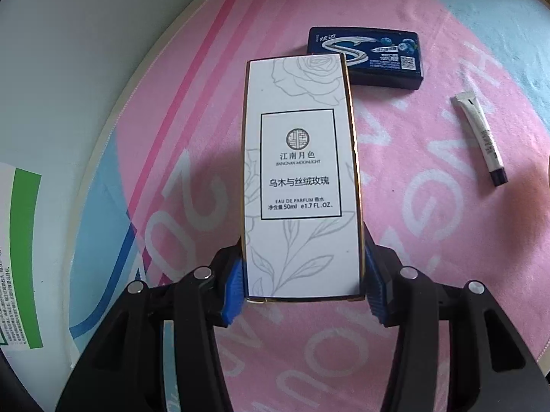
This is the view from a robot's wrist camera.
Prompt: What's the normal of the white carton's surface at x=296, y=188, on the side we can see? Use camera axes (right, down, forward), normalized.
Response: (-0.23, -0.07, -0.97)

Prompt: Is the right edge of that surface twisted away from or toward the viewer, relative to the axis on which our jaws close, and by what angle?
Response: 7° toward the viewer

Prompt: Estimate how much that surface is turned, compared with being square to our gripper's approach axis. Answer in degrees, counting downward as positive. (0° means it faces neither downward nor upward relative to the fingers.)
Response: -27

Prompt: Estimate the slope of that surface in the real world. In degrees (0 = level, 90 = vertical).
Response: 6°

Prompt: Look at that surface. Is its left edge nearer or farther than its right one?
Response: Farther

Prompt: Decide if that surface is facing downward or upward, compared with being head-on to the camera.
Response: Upward

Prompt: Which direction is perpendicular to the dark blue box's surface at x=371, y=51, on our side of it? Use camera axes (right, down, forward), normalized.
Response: (-0.36, -0.01, -0.93)

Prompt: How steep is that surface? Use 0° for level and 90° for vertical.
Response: 3°

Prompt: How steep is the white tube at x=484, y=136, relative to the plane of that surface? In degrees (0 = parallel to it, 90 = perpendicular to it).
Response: 6°

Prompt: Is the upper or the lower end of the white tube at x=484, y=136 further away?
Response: The upper end

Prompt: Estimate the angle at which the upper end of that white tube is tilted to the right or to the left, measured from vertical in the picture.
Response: 22° to the left

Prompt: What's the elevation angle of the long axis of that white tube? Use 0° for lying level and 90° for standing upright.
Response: 4°

